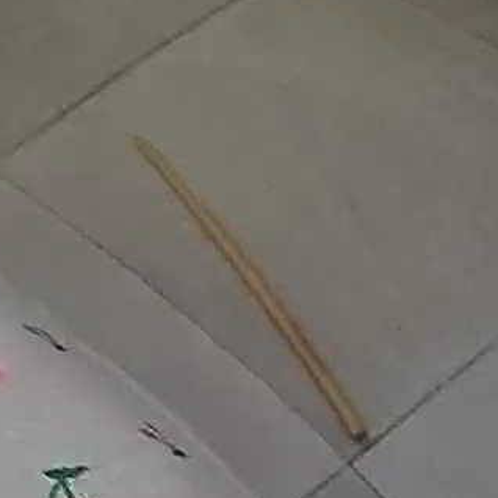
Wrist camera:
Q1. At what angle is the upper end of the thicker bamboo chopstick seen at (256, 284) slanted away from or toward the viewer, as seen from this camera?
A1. 37 degrees away from the viewer.

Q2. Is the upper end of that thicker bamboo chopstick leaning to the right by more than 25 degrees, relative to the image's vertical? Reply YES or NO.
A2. NO

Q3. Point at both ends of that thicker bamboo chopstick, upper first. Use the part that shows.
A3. (135, 135) and (365, 442)

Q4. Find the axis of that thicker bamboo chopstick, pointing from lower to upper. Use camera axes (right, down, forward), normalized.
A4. [-0.47, -0.64, 0.61]

